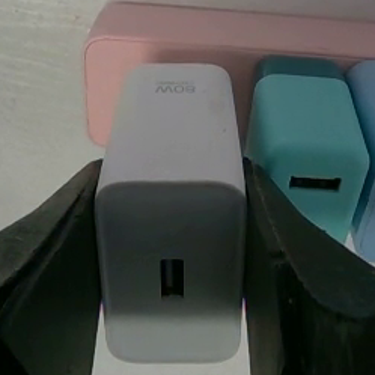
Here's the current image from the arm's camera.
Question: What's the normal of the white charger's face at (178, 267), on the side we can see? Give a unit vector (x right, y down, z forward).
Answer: (0.05, 0.55, -0.83)

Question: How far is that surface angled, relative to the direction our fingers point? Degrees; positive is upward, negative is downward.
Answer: 25

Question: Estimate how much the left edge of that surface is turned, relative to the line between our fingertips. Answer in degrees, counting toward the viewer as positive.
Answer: 4

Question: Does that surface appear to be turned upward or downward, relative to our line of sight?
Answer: down

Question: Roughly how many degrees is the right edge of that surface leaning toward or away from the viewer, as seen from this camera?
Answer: away by 3°

